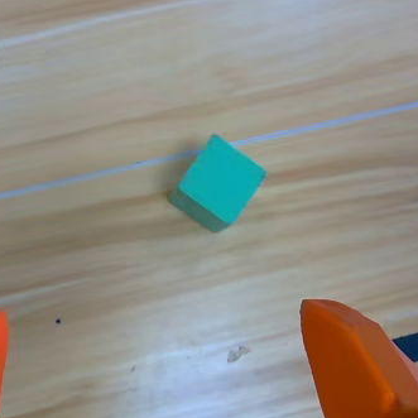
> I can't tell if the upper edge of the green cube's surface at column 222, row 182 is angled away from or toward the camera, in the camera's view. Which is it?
Away
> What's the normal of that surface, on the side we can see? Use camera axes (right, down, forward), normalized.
[0.19, -0.17, -0.97]
